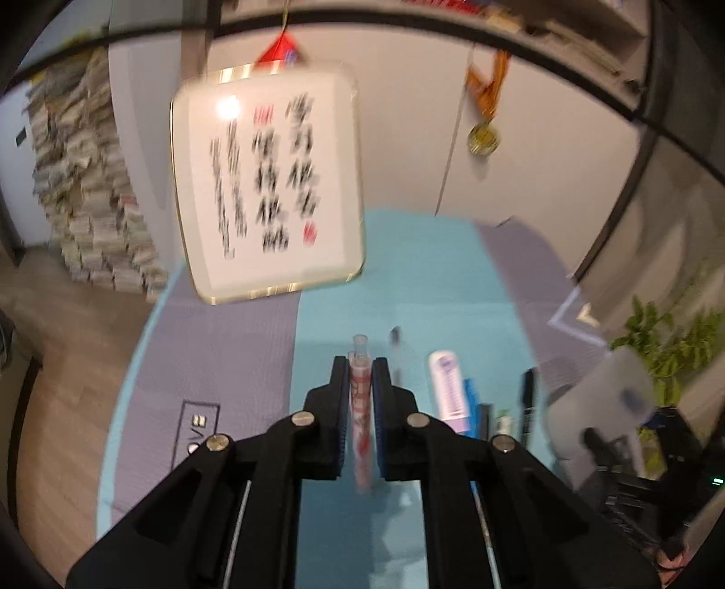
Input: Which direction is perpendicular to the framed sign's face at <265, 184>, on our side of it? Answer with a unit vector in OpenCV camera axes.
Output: [0.29, 0.36, -0.89]
